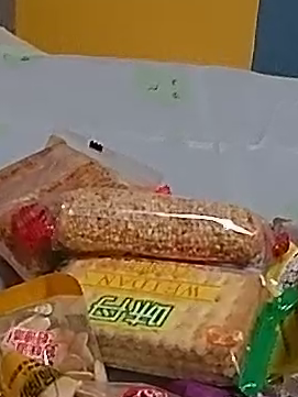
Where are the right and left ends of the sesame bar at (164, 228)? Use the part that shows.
(274, 239) and (53, 219)
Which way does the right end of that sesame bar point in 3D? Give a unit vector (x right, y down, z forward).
x=0.99, y=0.09, z=0.13
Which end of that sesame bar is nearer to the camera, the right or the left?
The left end.
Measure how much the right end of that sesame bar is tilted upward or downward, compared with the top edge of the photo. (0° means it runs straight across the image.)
5 deg downward.
